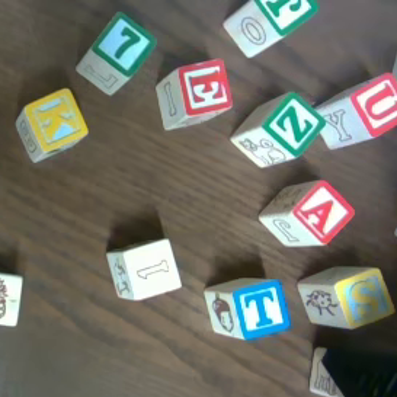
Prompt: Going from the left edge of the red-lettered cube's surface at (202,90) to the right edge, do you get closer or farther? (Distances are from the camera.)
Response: Farther

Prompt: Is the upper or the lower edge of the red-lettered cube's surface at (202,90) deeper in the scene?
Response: Upper

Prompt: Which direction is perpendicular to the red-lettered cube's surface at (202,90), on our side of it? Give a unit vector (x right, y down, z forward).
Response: (0.48, -0.11, -0.87)

